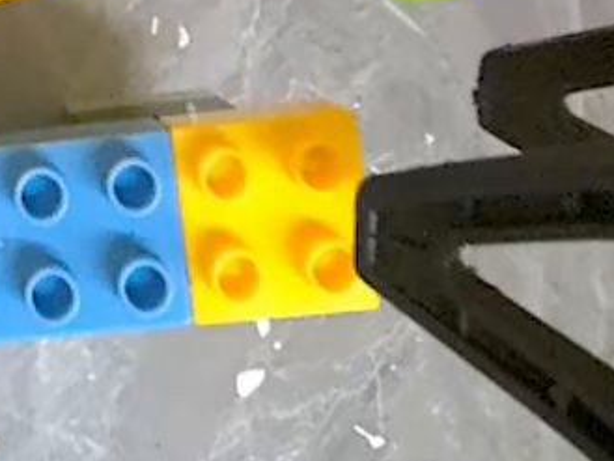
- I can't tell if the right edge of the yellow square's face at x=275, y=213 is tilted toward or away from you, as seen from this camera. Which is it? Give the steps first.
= Normal (right, down, forward): (0.51, 0.15, -0.85)
Result: Away from me.
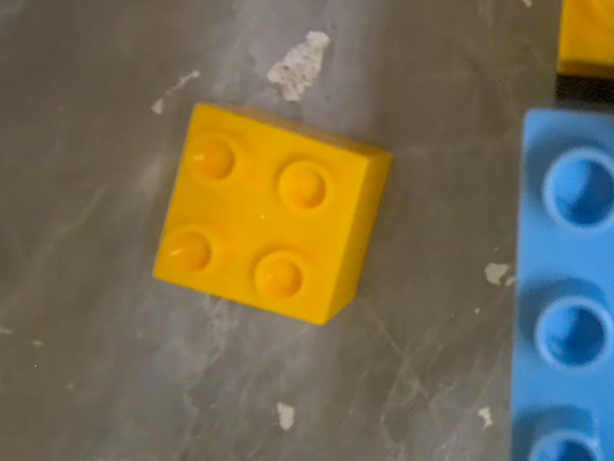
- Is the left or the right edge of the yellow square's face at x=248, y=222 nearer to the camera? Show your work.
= Normal (right, down, forward): (-0.33, 0.16, -0.93)
Result: The right edge.
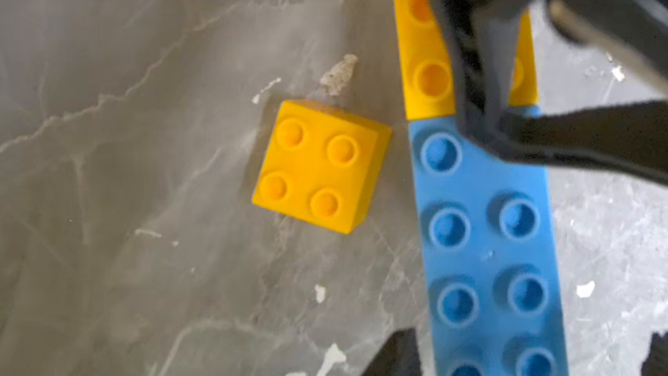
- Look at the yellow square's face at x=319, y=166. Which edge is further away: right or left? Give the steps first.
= Normal (right, down, forward): (-0.29, 0.15, -0.95)
Result: The left edge.
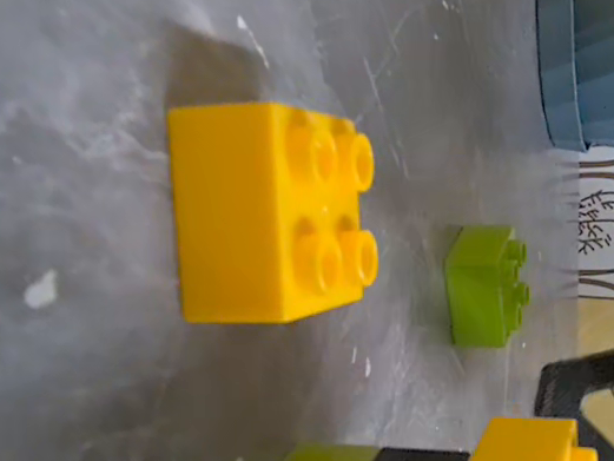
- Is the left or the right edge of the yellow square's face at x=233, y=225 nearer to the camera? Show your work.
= Normal (right, down, forward): (-0.46, 0.05, -0.89)
Result: The right edge.
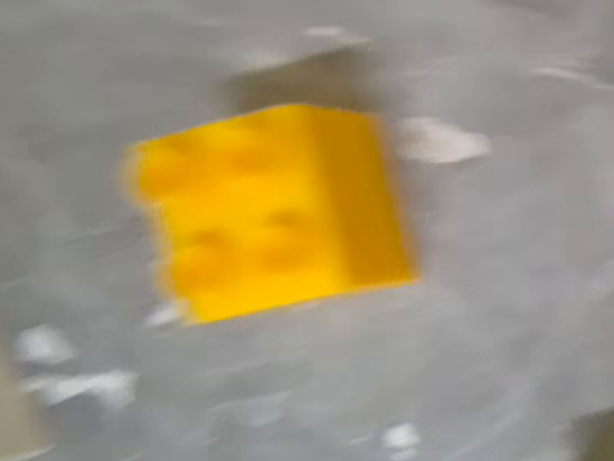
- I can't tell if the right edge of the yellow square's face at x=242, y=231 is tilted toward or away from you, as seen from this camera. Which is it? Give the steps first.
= Normal (right, down, forward): (-0.62, 0.08, -0.78)
Result: Toward me.
